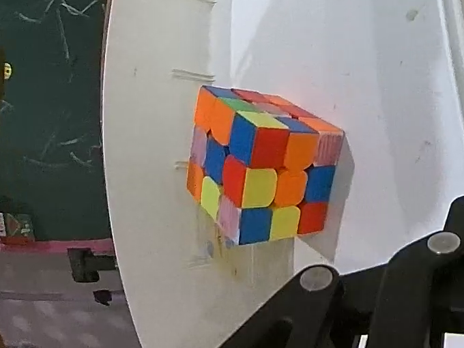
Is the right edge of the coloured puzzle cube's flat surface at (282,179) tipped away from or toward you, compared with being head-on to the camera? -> Away
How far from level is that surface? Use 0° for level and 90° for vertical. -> 89 degrees
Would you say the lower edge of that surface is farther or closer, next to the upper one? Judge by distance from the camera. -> Farther
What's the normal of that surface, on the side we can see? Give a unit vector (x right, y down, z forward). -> x=0.50, y=0.41, z=-0.77
